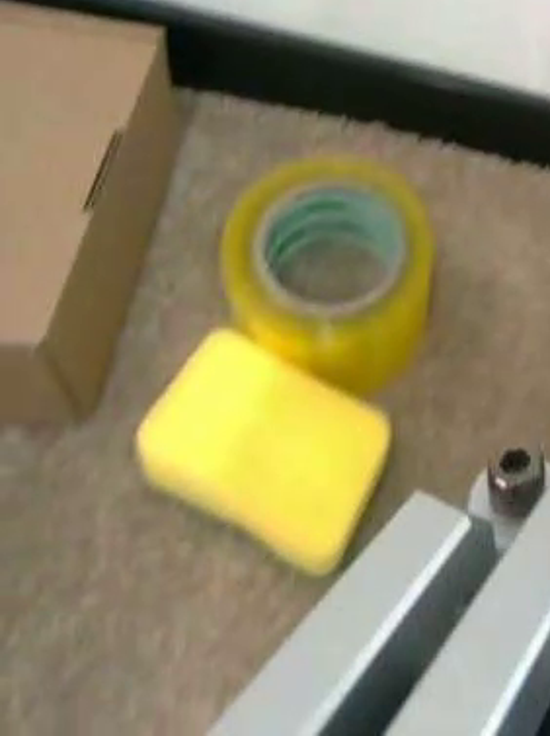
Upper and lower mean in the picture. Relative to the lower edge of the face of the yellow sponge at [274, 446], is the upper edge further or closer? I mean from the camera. Further
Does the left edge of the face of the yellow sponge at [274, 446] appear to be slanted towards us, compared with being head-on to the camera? No
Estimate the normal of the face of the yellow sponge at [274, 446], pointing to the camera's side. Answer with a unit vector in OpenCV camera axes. (-0.12, -0.47, -0.87)
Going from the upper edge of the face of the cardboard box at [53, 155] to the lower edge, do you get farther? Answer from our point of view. No
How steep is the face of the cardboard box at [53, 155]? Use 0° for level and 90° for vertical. 87 degrees
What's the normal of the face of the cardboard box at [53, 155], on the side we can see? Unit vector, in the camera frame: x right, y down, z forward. (-0.06, -0.55, -0.83)
